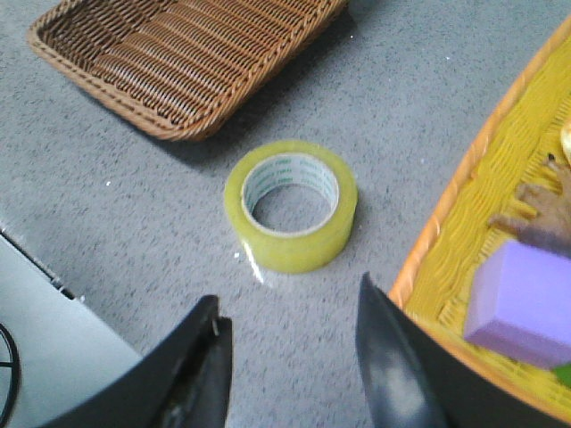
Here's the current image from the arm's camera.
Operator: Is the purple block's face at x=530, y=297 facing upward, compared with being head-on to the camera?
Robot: Yep
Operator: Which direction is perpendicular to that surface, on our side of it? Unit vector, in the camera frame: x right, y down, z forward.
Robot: x=-0.02, y=-0.49, z=-0.87
